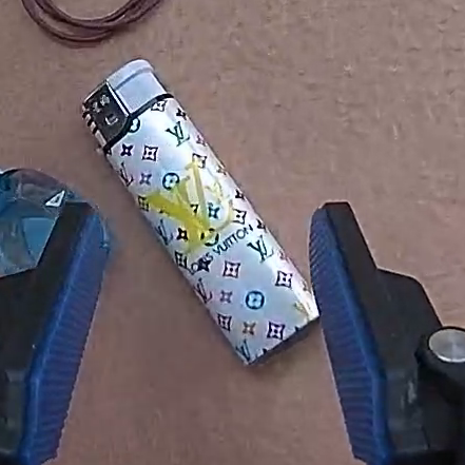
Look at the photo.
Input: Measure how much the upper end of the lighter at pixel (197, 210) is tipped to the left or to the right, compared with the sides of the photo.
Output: 32° left
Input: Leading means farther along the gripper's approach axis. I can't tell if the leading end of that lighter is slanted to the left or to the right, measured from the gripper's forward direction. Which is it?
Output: left
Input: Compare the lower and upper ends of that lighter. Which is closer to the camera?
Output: lower
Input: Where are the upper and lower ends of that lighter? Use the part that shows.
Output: (112, 73) and (284, 345)
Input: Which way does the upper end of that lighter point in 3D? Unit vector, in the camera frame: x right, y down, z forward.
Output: (-0.53, -0.82, 0.19)
